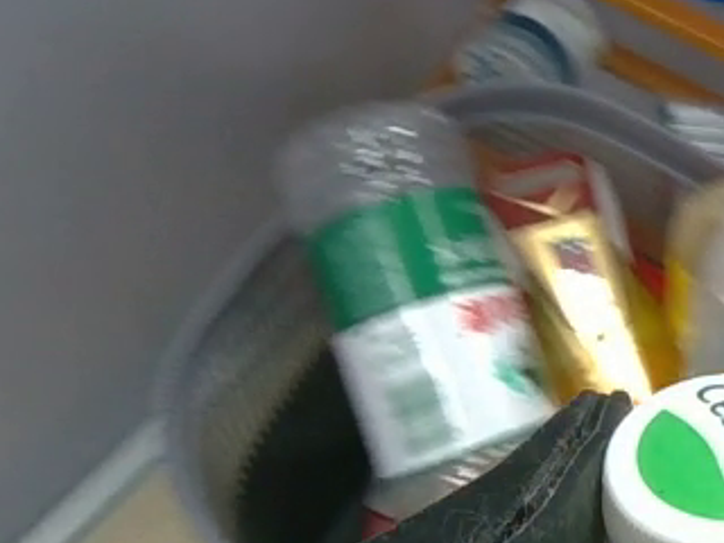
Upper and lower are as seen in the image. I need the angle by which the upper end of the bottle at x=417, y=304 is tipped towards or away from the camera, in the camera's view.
Away by 6 degrees.
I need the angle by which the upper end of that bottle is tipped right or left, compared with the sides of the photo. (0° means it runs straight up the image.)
Left by 15 degrees.
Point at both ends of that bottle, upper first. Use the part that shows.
x=364, y=105 and x=469, y=500
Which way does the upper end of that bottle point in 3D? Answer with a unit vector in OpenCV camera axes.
[-0.23, -0.96, 0.15]
